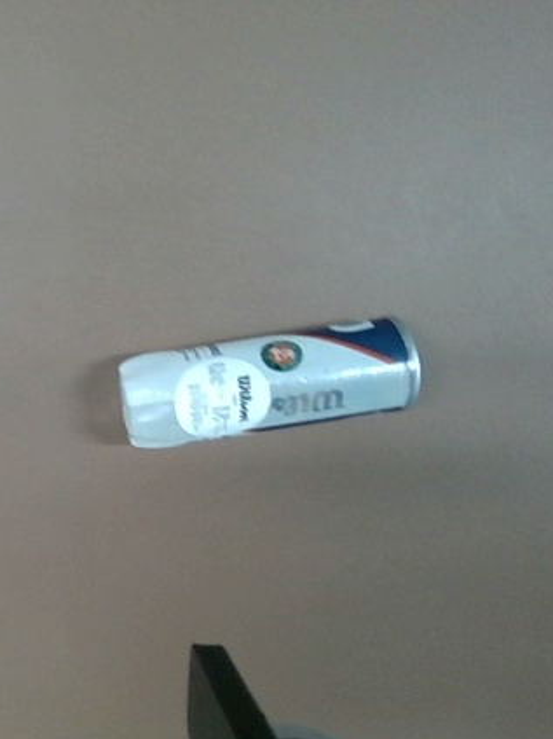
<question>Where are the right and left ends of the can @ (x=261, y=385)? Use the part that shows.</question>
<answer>(x=418, y=361) and (x=122, y=406)</answer>
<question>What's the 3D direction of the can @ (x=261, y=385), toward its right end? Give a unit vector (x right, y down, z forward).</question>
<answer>[0.95, -0.14, 0.28]</answer>
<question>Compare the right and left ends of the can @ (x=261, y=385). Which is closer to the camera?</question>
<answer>the left end</answer>
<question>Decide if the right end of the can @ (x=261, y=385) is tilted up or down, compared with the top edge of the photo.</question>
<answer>up</answer>
